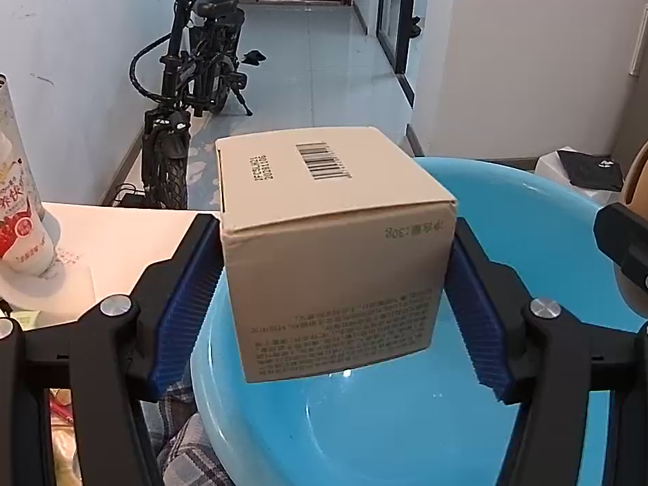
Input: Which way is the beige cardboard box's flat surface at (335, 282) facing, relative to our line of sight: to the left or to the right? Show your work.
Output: Normal (right, down, forward): x=0.22, y=0.53, z=-0.82
Result: right
